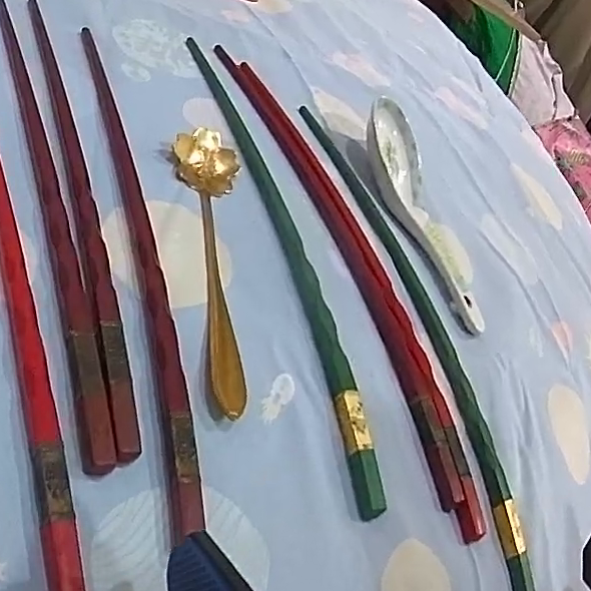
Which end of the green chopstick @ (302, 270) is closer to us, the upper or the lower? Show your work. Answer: Ends: upper (188, 38); lower (373, 518)
Axis, lower to upper (right, down, forward): [-0.30, -0.80, 0.52]
Result: Lower.
